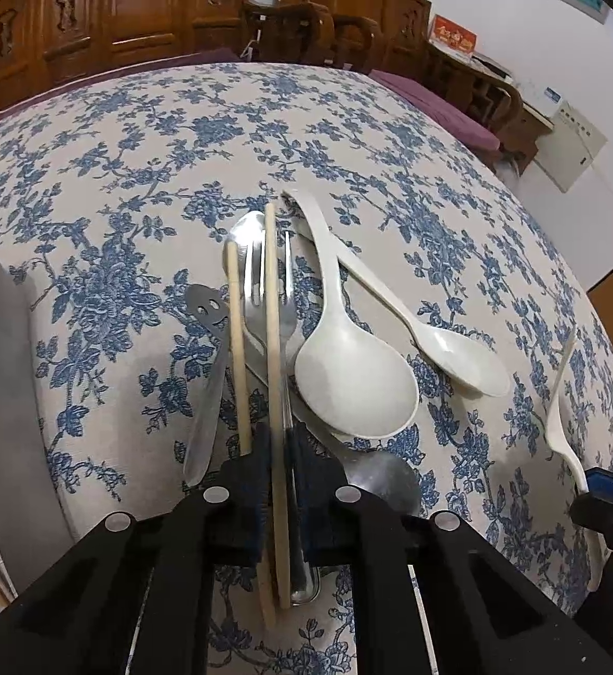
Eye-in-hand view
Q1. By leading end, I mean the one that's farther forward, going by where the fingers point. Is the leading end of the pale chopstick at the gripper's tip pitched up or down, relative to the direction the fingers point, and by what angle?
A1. Up by 54°

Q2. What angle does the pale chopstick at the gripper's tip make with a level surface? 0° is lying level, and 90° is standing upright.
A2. 3°

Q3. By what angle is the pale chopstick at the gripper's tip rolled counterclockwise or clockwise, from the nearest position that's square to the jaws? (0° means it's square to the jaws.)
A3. Counterclockwise by 3°

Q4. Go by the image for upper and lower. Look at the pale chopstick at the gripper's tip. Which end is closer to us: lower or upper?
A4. Lower

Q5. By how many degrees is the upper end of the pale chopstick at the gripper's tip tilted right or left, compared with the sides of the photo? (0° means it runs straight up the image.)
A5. Left by 2°

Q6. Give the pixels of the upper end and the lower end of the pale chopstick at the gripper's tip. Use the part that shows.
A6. [268, 202] and [285, 608]

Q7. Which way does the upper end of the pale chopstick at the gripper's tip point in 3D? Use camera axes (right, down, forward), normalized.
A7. [-0.07, -0.92, 0.39]

